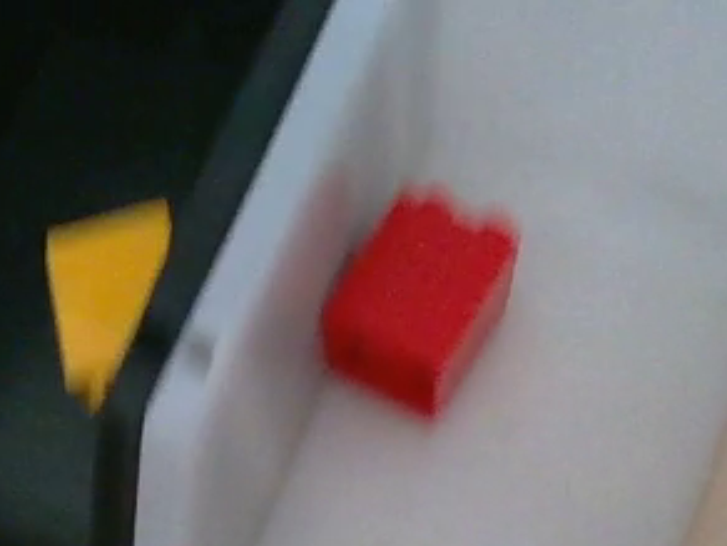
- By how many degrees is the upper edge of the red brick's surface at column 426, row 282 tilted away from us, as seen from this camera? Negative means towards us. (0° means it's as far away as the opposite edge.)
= 28
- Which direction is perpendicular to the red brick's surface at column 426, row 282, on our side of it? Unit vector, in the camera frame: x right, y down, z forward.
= x=-0.02, y=-0.48, z=-0.88
